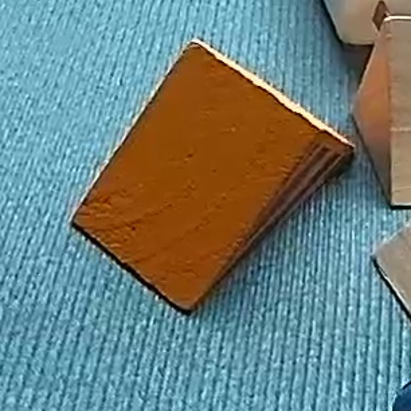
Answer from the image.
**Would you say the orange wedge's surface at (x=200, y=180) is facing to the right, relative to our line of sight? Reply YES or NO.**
NO

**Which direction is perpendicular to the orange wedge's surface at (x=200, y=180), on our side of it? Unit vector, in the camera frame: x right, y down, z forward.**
x=-0.26, y=0.02, z=-0.96

